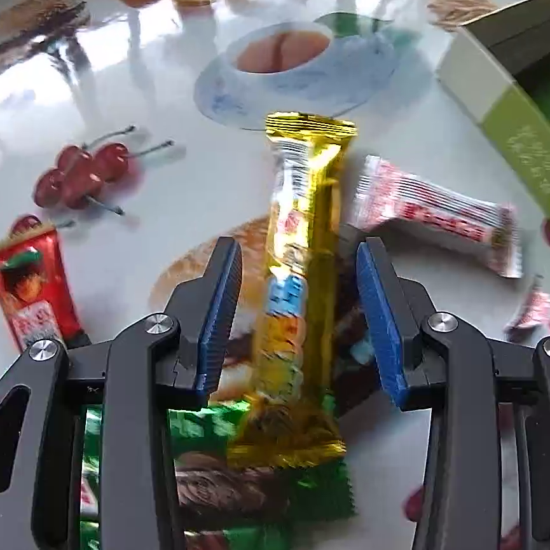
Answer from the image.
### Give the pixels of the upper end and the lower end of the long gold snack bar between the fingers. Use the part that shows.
column 314, row 114 and column 277, row 471

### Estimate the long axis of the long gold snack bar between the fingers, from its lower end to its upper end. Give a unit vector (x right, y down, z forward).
[0.12, -0.97, 0.20]

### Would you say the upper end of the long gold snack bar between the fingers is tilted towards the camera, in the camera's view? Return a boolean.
false

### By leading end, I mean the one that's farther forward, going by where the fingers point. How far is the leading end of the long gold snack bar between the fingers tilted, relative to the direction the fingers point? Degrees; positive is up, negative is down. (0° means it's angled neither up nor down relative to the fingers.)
45

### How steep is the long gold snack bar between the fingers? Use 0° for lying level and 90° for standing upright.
1°

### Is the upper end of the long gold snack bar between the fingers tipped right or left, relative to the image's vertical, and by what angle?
right by 6°

